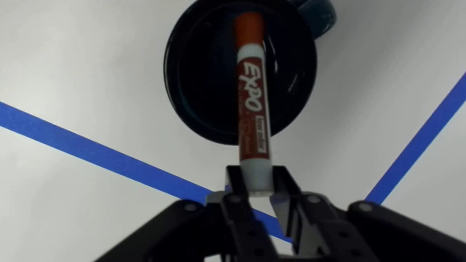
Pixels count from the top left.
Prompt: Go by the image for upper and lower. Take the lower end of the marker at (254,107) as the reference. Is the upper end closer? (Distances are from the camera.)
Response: no

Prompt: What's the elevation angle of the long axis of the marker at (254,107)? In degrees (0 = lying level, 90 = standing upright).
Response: 45 degrees

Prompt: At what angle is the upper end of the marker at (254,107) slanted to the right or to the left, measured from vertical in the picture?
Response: 3 degrees left

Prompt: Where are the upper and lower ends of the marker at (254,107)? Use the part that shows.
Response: (249,12) and (258,196)

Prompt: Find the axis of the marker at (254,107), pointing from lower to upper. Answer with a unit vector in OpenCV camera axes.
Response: (-0.02, -0.91, 0.42)

